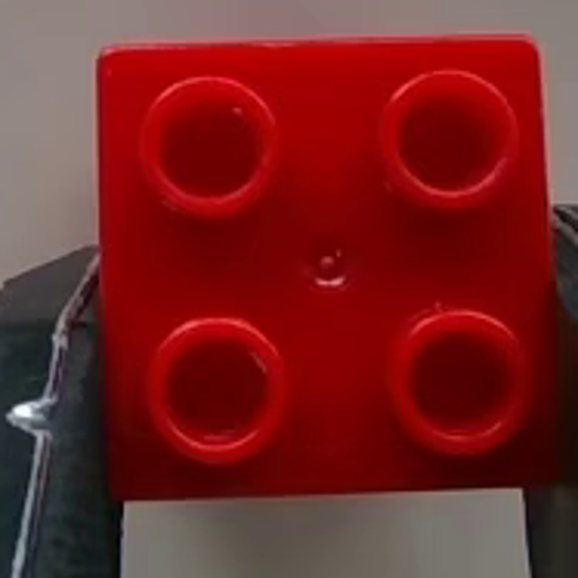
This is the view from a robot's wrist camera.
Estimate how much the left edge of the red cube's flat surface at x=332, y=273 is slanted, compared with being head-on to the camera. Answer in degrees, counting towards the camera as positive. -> 4
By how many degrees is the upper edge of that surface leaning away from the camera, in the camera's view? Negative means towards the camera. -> -1
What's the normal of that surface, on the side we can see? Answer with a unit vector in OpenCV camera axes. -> [0.04, 0.02, -1.00]
